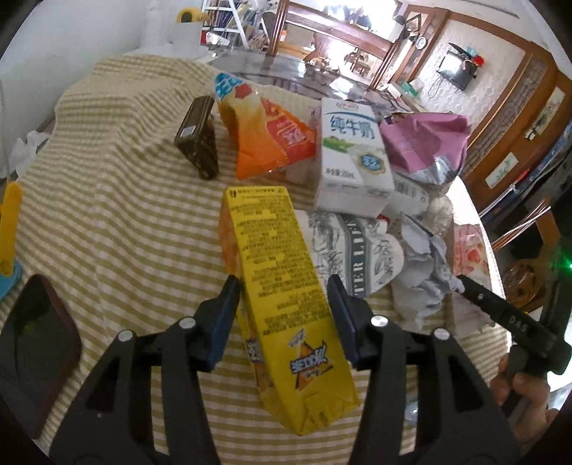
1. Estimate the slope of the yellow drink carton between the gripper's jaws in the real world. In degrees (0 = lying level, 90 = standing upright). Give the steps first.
Ends: upper column 255, row 181; lower column 319, row 431
Axis, lower to upper (right, down, forward): [-0.24, -0.88, 0.41]
Up: [0.28, -0.50, -0.82]
Result: 2°.
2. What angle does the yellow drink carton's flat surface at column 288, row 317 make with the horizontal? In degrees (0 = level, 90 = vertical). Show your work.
Normal (right, down, forward): [0.23, -0.48, -0.85]
Up: [0.28, -0.50, -0.82]
Result: 4°.
